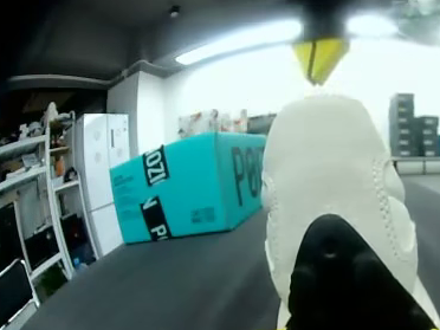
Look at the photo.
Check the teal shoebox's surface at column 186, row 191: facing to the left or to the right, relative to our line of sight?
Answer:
left
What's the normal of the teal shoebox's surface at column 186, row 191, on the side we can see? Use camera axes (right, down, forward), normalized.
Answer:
x=-0.44, y=0.09, z=-0.90
